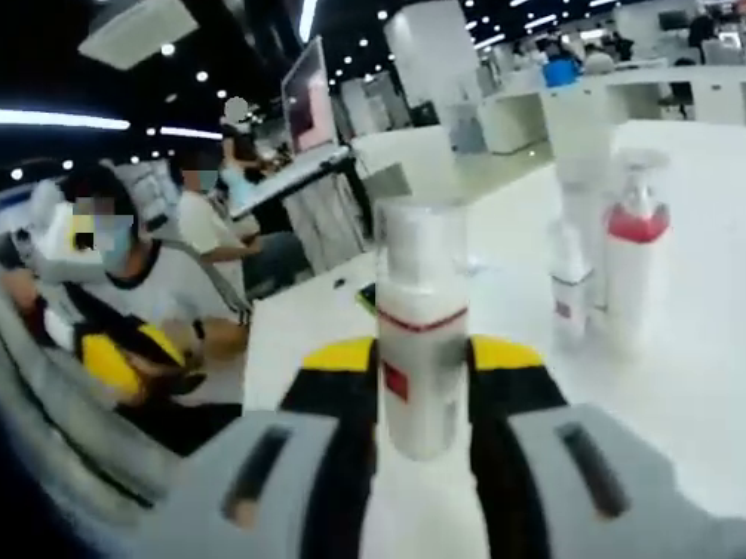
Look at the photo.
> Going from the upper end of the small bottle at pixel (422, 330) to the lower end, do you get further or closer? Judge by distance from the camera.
further
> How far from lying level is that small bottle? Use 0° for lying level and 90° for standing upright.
67°
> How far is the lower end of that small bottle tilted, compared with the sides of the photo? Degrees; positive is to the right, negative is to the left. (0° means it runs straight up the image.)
0
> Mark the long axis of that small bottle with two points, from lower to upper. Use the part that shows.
(421, 459) and (423, 199)
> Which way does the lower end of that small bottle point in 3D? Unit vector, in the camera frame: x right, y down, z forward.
x=0.03, y=0.94, z=0.33
